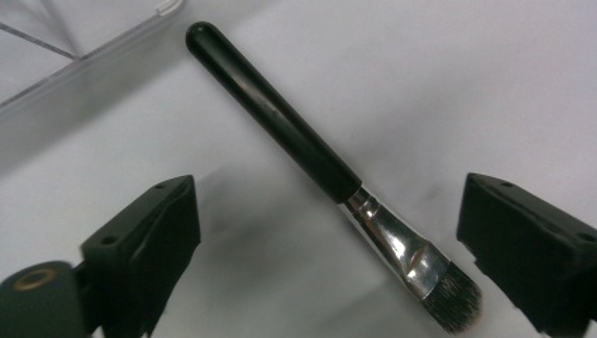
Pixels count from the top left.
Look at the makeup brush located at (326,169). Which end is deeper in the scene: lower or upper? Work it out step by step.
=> Ends: lower (473,323); upper (191,27)
Axis, upper to lower (right, down, forward): [0.69, 0.72, 0.11]
Result: the lower end
